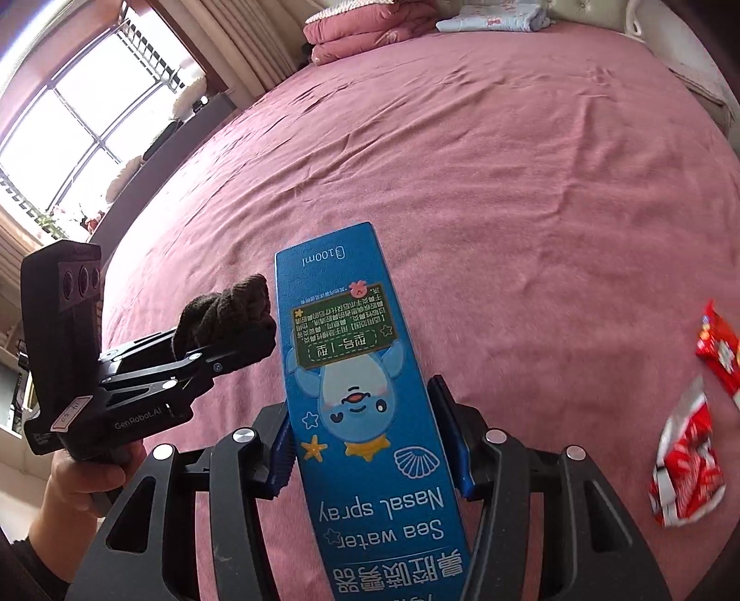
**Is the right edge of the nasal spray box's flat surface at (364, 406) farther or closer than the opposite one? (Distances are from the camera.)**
closer

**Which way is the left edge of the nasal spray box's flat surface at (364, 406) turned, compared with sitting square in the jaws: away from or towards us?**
away from us

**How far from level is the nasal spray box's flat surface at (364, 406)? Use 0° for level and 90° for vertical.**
12°

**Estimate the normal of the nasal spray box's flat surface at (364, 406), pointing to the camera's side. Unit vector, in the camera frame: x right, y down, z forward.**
x=-0.18, y=-0.48, z=-0.86

